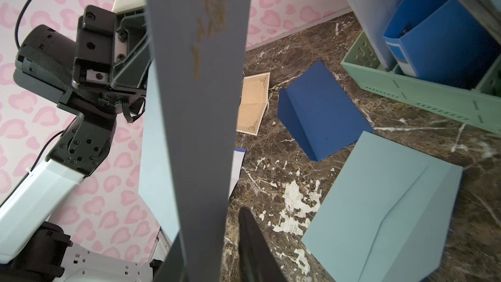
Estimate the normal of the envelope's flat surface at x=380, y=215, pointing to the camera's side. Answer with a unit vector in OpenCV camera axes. x=-0.68, y=-0.33, z=-0.66
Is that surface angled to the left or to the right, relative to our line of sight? To the left.
